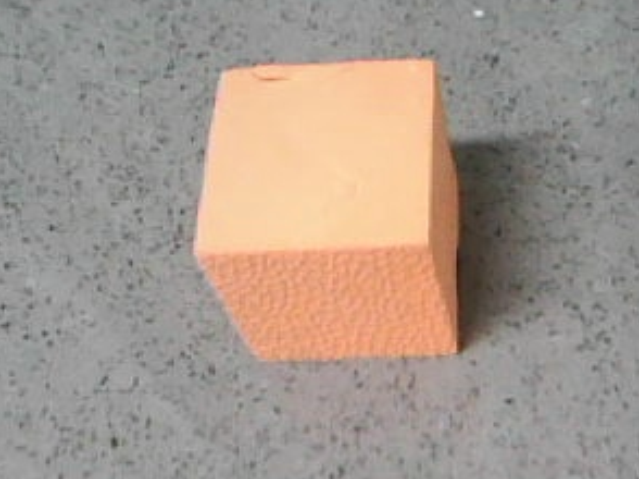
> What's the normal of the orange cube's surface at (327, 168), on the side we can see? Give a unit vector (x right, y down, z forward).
(-0.20, -0.57, -0.79)
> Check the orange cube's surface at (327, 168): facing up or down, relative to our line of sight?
up
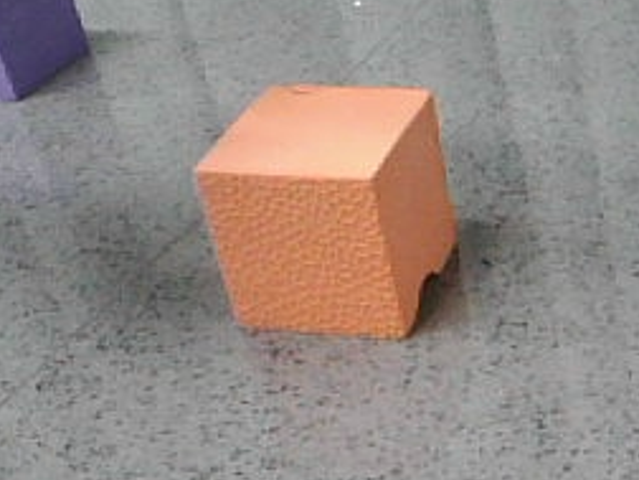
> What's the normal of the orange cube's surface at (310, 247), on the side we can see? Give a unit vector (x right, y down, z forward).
(-0.37, 0.54, -0.76)
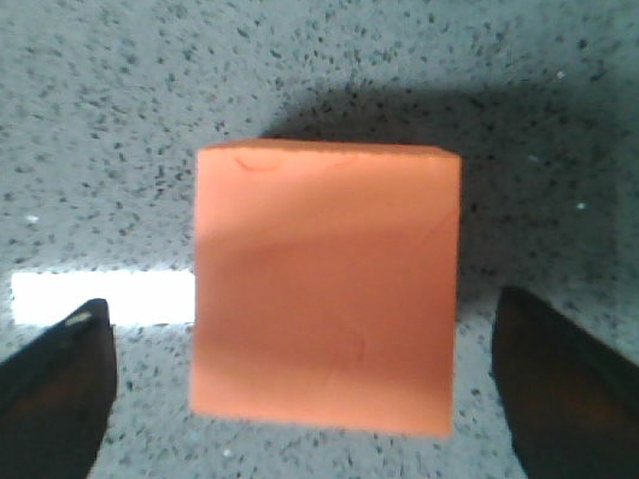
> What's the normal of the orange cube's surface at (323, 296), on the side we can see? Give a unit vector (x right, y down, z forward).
(-0.08, 0.11, -0.99)
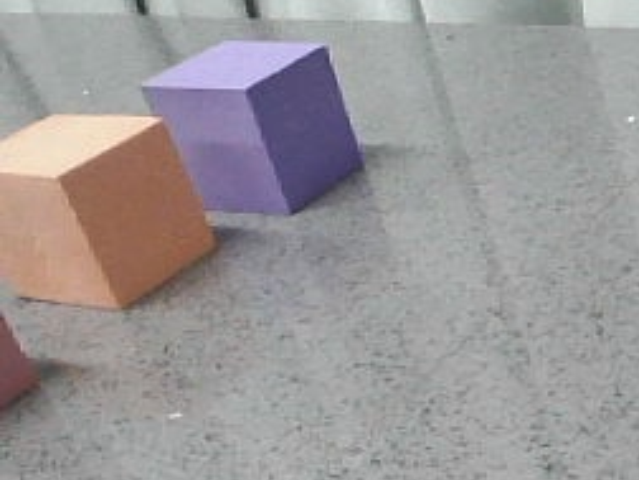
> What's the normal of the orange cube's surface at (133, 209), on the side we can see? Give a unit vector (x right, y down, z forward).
(0.73, 0.05, -0.68)
